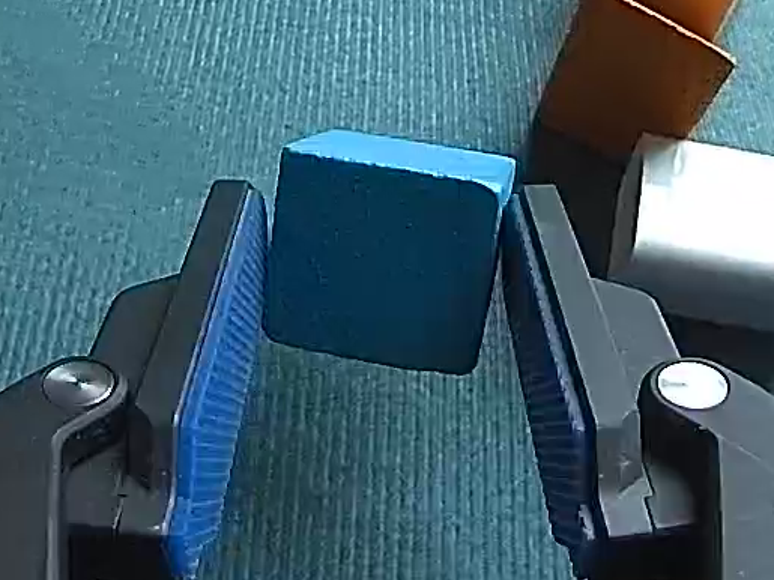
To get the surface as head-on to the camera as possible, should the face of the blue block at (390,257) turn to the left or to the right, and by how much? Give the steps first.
Normal (right, down, forward): (-0.13, 0.41, -0.90)
Result: Turn it to the right by 8 degrees

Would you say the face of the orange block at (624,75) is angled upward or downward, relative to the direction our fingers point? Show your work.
Normal (right, down, forward): (-0.58, 0.70, -0.42)
Fingers: (-0.02, -0.58, 0.81)
Result: Downward

